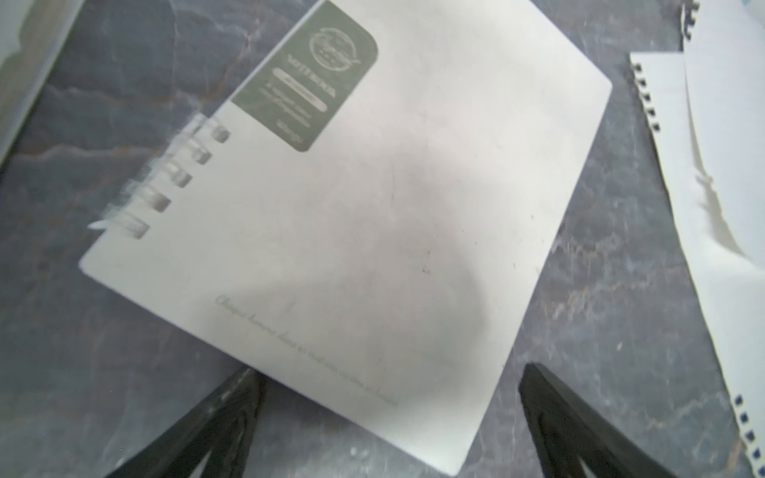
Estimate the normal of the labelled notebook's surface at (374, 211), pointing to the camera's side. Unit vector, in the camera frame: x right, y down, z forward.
[0.24, -0.11, -0.96]
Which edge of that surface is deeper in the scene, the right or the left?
Right
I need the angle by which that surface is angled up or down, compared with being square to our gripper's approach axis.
Up by 35°
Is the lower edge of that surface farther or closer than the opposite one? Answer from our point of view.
Closer
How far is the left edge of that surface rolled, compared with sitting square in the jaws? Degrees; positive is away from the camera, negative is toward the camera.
-15
